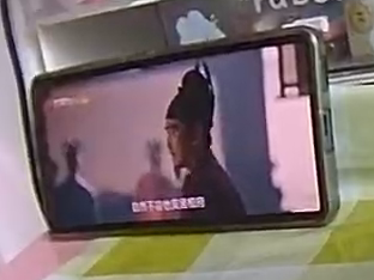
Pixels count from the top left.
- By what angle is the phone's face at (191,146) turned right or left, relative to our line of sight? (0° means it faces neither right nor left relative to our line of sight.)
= left by 36°
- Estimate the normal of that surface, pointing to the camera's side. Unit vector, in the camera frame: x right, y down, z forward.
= [-0.59, 0.11, -0.80]
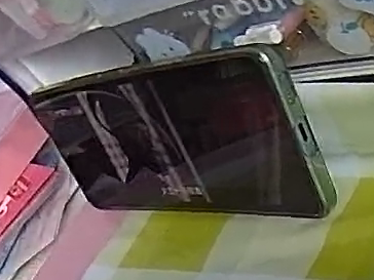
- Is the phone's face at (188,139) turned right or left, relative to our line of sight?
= left
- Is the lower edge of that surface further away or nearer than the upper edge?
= further away
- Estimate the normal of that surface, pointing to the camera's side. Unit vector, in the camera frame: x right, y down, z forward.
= [-0.63, 0.51, -0.58]
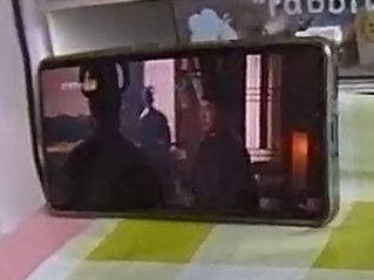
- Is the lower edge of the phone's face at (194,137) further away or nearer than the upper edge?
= further away
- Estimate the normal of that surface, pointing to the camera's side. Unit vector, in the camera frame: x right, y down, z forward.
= [-0.56, 0.16, -0.81]
